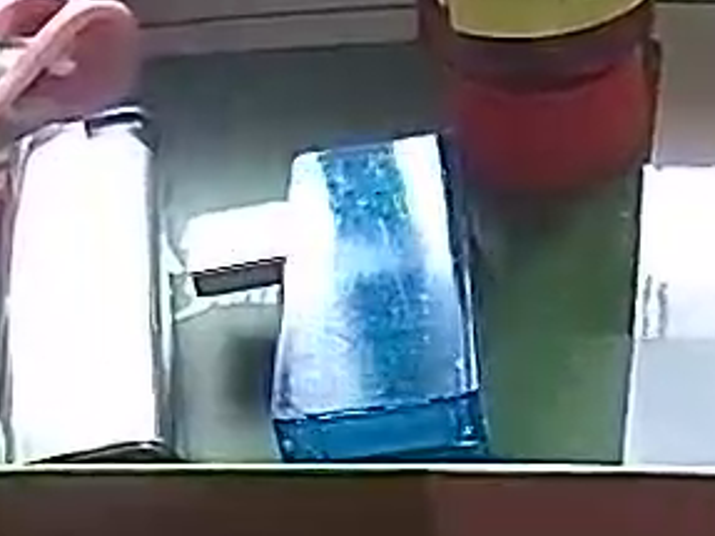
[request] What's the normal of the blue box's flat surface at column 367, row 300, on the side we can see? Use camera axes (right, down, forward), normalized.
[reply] x=-0.20, y=-0.77, z=-0.61
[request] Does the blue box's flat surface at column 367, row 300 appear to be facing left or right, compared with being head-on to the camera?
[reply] Left.
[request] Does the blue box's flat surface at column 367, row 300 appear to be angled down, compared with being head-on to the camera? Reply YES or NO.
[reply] NO
